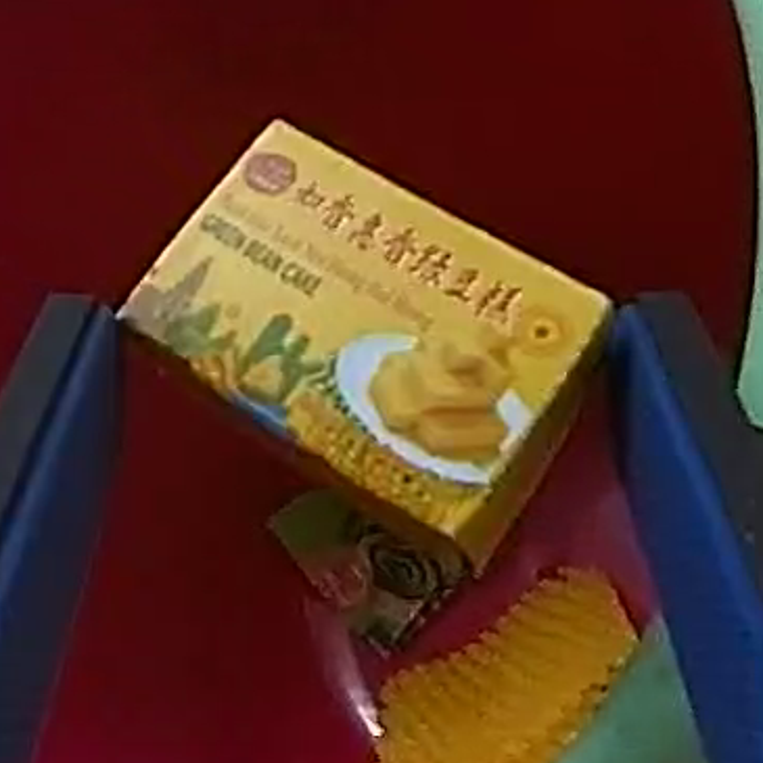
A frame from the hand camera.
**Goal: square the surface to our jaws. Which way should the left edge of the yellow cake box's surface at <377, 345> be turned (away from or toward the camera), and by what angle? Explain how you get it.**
Normal (right, down, forward): x=-0.06, y=-0.18, z=-0.98
Line between the fingertips: x=1.00, y=0.00, z=0.02
Result: Turn it toward the camera by 5 deg.

